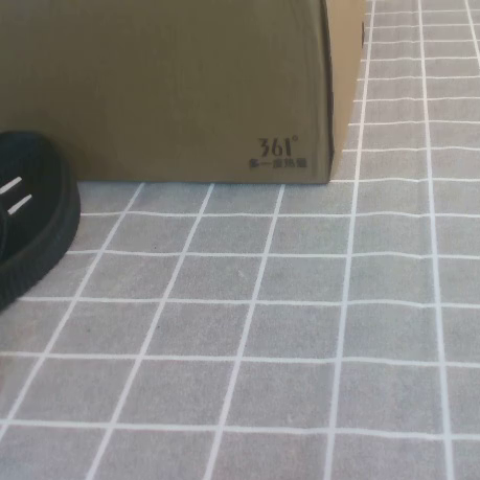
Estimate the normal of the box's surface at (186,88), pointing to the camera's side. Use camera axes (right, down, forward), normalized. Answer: (-0.21, 0.63, -0.75)
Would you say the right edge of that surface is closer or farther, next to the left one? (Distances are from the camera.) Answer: closer
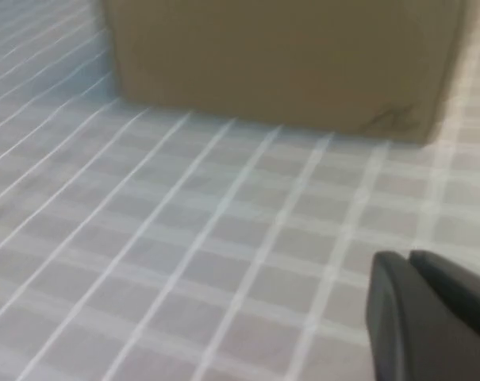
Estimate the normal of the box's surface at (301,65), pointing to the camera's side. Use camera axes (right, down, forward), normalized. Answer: (-0.41, 0.58, -0.70)
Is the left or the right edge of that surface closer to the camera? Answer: the right edge
